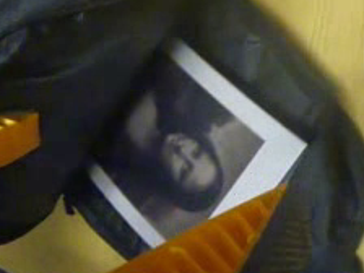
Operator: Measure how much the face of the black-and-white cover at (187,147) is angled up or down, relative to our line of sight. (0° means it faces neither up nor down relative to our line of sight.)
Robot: Up by 2°
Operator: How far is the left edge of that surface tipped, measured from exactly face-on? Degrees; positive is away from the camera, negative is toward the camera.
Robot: 39
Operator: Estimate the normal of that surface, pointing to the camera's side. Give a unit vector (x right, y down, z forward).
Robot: x=-0.63, y=-0.05, z=-0.77
